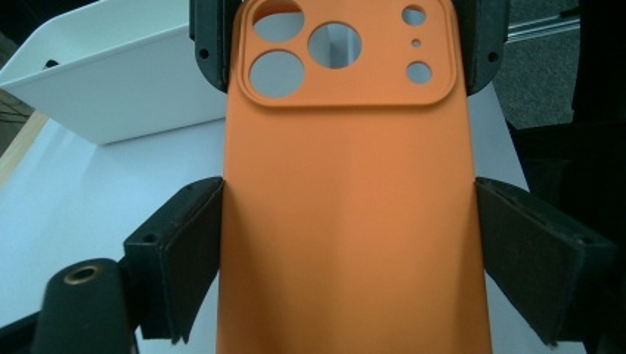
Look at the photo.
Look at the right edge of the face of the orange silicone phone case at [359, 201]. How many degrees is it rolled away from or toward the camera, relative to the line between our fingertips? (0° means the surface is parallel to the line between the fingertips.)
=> 0°
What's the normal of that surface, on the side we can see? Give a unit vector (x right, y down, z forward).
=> (-0.01, -0.20, -0.98)
